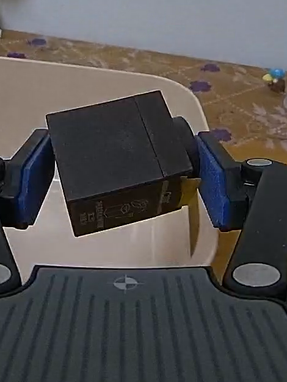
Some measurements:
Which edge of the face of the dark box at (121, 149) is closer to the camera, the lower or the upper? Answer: lower
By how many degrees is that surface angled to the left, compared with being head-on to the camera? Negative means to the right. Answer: 0
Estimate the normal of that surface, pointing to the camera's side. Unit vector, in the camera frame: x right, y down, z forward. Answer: (0.05, -0.47, -0.88)
